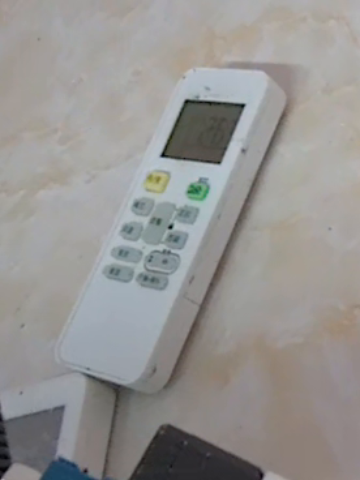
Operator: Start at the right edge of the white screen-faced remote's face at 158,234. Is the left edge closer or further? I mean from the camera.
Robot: Further.
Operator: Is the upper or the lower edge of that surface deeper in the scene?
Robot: The upper edge.
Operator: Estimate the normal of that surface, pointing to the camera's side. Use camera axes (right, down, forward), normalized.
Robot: [-0.68, -0.42, -0.60]
